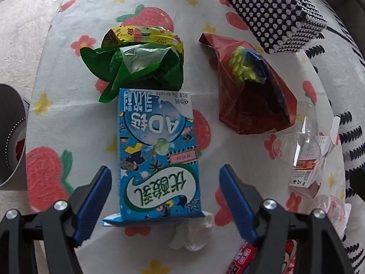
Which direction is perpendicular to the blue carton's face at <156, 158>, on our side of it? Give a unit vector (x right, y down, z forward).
(0.36, -0.17, -0.92)

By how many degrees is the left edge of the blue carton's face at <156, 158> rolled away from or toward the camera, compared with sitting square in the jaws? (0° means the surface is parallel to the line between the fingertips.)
15° toward.

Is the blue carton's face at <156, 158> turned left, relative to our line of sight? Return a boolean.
False

